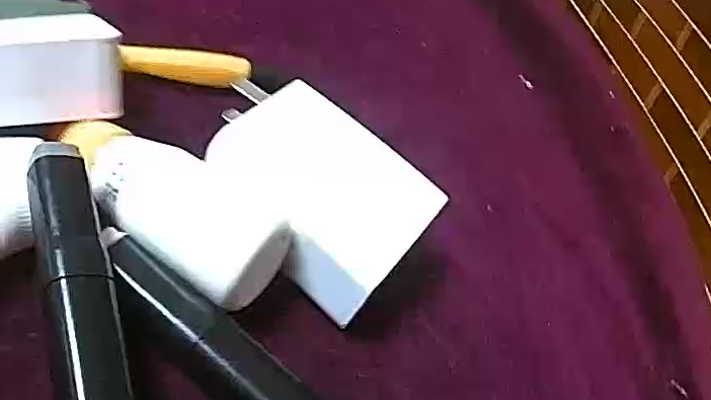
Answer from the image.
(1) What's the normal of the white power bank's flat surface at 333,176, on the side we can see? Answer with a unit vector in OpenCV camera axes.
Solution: (0.35, -0.62, -0.70)
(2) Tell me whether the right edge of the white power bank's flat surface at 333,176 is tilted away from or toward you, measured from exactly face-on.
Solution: away from me
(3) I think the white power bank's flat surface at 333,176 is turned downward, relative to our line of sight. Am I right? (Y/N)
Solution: N
